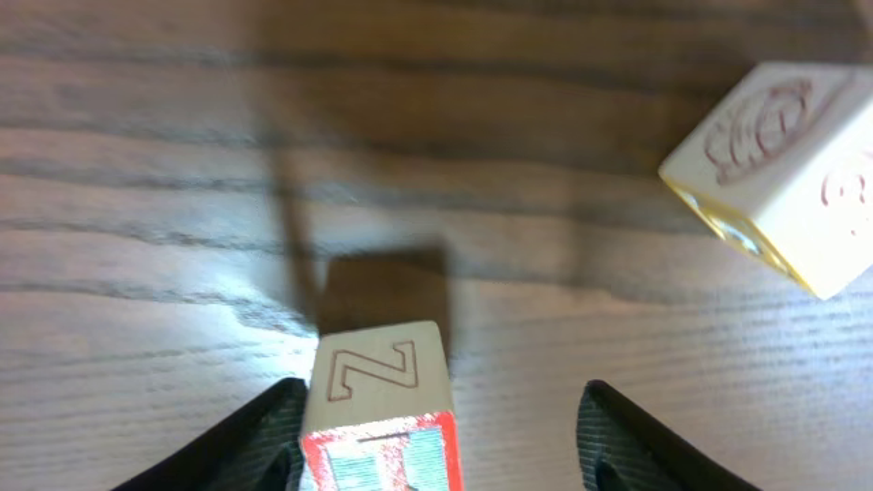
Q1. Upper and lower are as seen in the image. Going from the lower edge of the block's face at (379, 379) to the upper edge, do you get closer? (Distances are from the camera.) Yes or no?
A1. no

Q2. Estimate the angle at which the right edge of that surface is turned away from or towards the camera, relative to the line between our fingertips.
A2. 3° towards

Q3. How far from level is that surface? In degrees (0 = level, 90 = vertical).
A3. 84°

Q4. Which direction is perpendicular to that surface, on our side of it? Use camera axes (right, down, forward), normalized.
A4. [-0.06, -0.85, -0.53]

